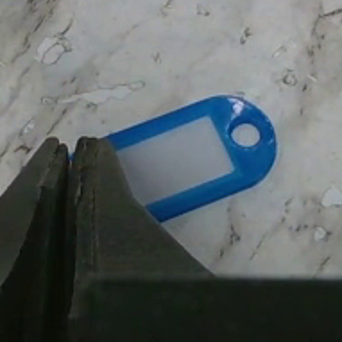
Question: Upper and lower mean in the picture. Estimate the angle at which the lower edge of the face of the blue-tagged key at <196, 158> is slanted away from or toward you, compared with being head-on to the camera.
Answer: Toward me by 22 degrees.

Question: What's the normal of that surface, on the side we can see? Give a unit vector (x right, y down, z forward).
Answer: [-0.04, -0.35, -0.94]

